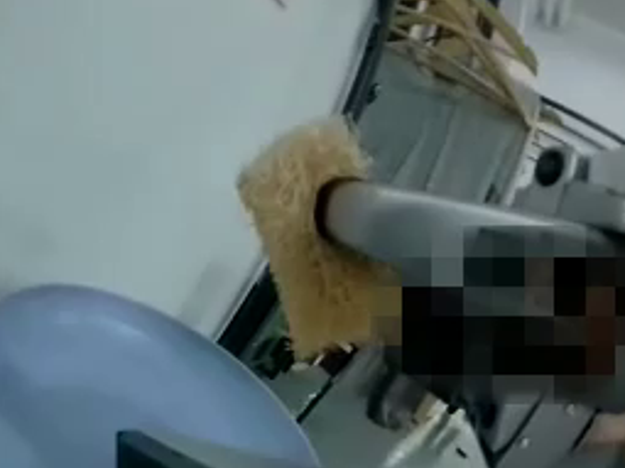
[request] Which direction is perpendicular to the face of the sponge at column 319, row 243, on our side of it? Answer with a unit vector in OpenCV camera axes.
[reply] x=0.25, y=0.03, z=-0.97
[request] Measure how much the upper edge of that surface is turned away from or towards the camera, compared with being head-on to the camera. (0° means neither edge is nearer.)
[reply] 3 deg towards
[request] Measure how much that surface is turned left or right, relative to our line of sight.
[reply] 16 deg right
